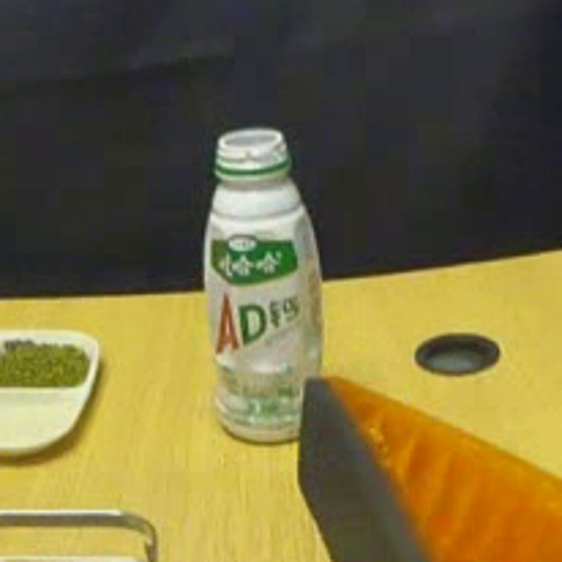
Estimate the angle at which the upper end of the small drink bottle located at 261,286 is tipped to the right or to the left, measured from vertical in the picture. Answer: To the left by 3°
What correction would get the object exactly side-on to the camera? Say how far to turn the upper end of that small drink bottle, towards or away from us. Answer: Turn it away from us by 23°
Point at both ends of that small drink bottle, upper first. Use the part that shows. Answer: 252,129 and 267,444
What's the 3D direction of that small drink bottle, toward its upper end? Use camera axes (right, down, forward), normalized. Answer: (-0.04, -0.93, -0.37)
